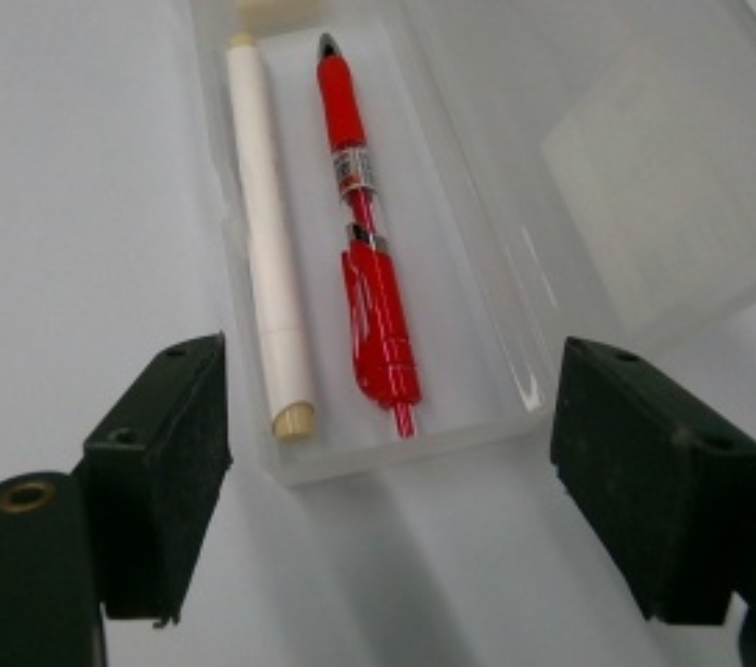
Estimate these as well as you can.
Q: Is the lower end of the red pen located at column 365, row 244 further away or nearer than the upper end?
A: Nearer
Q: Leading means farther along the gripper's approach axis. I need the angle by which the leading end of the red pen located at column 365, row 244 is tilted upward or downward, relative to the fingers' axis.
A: 48 degrees up
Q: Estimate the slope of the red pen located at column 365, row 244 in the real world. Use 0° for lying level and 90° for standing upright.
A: 1 degree
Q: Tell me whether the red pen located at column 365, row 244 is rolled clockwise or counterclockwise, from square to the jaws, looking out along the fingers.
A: CCW
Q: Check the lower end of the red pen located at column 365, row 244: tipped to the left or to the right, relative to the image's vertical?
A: Right
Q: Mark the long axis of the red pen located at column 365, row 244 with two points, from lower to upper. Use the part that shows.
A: column 397, row 439 and column 330, row 33
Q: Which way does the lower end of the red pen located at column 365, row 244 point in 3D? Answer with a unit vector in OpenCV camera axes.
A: [0.15, 0.91, -0.39]
